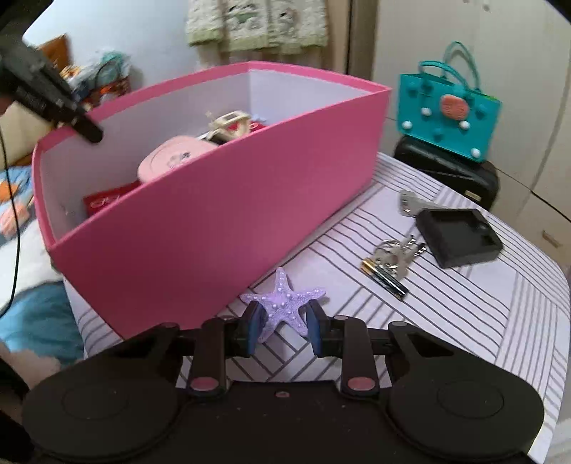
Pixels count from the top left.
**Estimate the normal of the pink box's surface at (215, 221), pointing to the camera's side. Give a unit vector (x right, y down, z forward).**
x=0.75, y=0.46, z=-0.48

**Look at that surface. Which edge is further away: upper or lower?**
The lower edge.

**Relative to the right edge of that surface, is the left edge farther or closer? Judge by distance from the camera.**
Closer.

